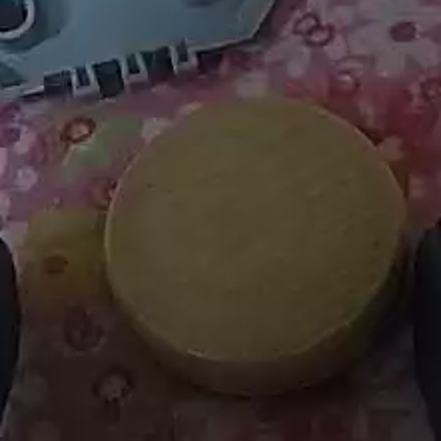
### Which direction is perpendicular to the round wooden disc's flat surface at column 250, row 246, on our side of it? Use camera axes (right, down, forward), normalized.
x=-0.13, y=-0.33, z=-0.93

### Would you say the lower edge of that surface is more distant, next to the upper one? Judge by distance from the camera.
no

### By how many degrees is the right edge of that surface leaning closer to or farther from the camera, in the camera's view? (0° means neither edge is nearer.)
7 degrees closer

